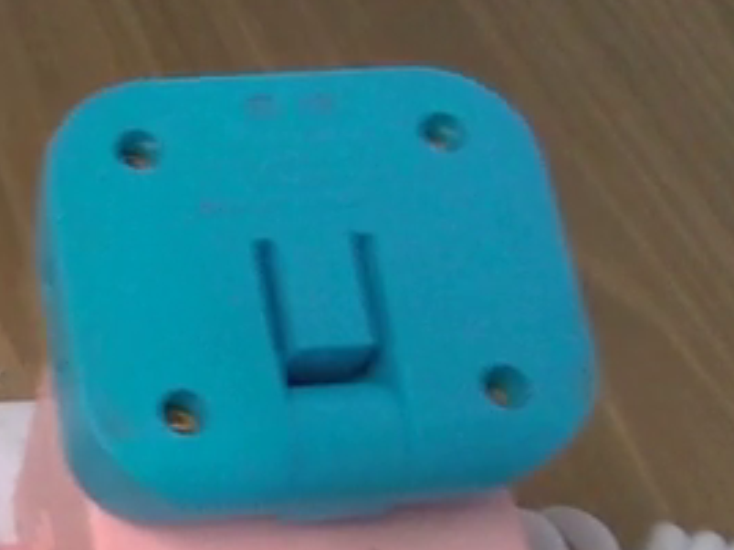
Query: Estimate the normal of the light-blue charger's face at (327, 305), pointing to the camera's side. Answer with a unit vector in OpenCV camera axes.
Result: x=0.34, y=-0.50, z=-0.79
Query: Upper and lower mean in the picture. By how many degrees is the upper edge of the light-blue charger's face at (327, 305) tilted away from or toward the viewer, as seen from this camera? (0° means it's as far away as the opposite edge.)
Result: Away by 31°
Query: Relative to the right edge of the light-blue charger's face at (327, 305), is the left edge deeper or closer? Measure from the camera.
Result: Closer
